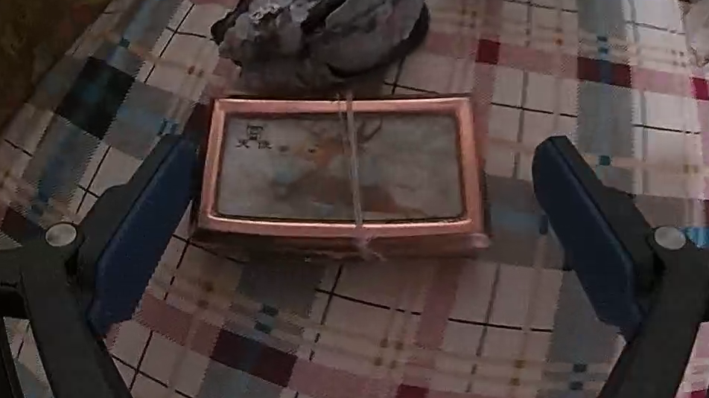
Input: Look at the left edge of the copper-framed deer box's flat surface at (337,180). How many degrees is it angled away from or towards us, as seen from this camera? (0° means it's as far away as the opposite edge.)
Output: Away by 5 degrees
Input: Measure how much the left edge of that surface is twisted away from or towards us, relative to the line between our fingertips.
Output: Away by 2 degrees
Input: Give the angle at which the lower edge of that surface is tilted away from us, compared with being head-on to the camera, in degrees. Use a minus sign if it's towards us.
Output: -17
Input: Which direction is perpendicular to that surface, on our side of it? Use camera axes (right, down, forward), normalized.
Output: [-0.05, -0.26, -0.96]
